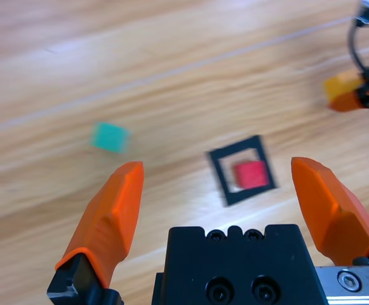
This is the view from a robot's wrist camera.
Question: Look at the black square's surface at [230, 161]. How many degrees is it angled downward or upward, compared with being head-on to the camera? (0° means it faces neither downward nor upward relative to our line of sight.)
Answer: up by 1°

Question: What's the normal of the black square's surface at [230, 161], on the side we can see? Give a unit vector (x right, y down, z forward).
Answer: (0.01, -0.05, -1.00)

